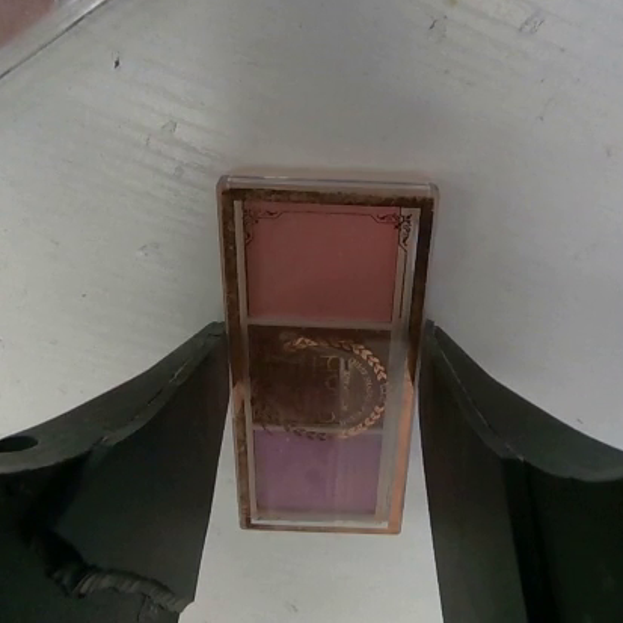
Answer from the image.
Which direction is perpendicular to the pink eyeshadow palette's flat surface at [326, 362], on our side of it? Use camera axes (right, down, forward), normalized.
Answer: (-0.10, 0.50, -0.86)
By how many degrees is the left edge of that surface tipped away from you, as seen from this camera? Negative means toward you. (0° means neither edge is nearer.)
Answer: 5
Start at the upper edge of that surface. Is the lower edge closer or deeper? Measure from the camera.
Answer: deeper
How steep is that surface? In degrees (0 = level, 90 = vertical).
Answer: 3°
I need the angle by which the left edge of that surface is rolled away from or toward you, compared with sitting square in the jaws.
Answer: 2° away
